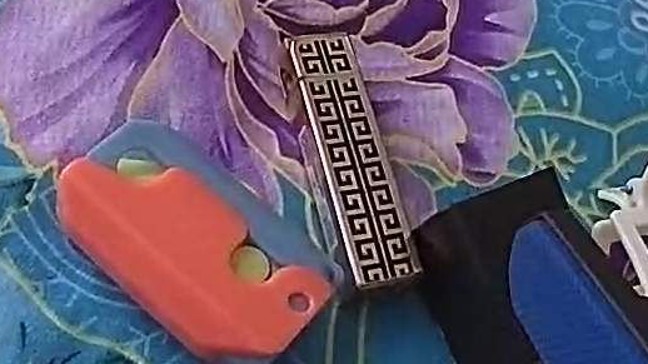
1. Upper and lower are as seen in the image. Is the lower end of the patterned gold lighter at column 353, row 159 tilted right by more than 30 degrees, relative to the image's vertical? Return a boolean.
false
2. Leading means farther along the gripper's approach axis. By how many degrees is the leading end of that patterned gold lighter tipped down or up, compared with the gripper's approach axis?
36 degrees up
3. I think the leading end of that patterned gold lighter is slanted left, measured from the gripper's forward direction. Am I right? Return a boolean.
true
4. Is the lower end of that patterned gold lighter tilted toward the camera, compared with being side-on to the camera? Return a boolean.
true
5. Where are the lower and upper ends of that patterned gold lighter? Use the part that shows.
column 387, row 291 and column 317, row 27
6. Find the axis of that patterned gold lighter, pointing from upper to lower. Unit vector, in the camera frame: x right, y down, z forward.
(0.22, 0.90, -0.36)
